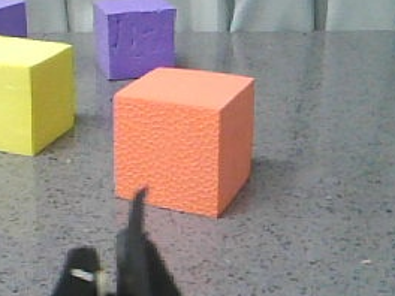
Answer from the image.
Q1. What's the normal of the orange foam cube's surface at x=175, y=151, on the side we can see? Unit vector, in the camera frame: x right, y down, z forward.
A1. (-0.35, 0.34, -0.87)

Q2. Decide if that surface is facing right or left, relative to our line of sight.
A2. Left

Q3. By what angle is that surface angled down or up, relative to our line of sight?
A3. Down by 22 degrees

